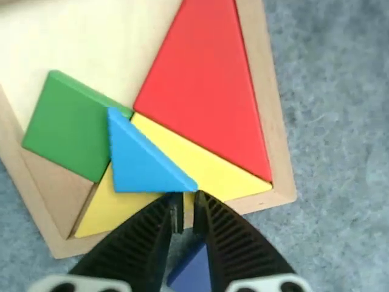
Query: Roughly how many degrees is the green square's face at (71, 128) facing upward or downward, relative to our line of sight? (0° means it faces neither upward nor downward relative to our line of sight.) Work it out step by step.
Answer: Normal (right, down, forward): [-0.03, 0.30, -0.95]
Result: 16° down
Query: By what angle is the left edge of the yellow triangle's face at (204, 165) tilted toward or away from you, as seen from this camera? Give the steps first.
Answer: Normal (right, down, forward): [0.01, 0.29, -0.96]
Result: 3° toward
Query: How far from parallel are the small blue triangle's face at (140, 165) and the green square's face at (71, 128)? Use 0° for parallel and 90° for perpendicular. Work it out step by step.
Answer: Normal (right, down, forward): [-0.02, 0.31, -0.95]
Other normal: [-0.03, 0.30, -0.95]
Result: 1°
